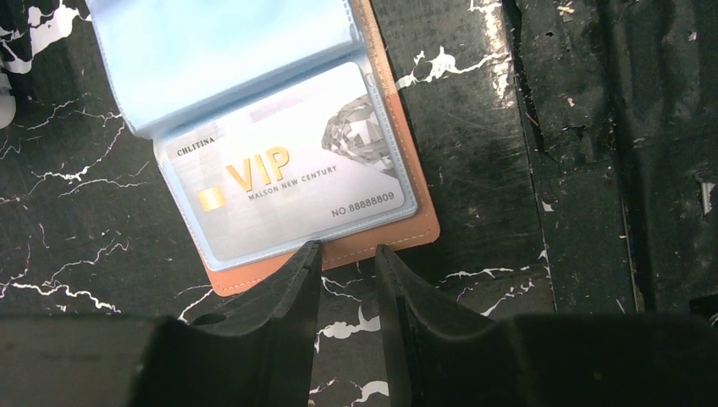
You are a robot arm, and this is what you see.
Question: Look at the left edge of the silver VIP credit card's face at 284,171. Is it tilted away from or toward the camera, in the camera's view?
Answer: Away.

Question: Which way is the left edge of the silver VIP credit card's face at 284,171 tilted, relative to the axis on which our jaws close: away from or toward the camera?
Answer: Away.

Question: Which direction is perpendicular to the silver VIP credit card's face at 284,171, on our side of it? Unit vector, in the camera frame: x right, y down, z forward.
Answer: (-0.19, 0.26, -0.95)

